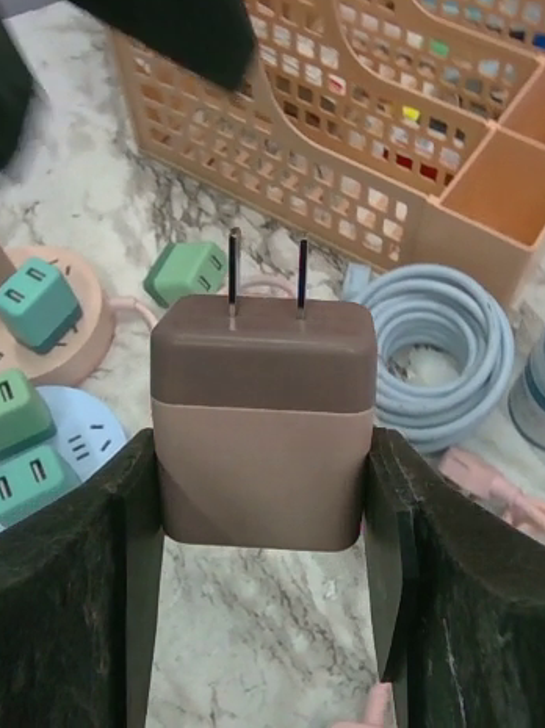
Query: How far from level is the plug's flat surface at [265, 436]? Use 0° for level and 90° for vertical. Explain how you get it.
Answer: Normal (right, down, forward): x=-0.05, y=0.37, z=-0.93
Up: x=-0.05, y=-0.49, z=-0.87
Result: 51°
